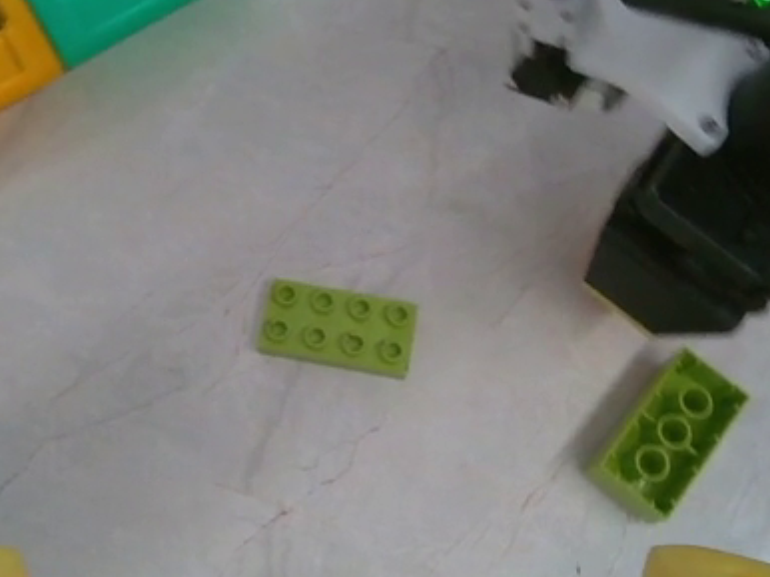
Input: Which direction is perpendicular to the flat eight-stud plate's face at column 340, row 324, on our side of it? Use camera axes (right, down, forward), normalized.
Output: [0.07, -0.35, -0.94]
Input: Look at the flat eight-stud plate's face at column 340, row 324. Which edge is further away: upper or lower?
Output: The upper edge.
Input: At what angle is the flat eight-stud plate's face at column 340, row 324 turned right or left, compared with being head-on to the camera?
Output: 1 deg right.
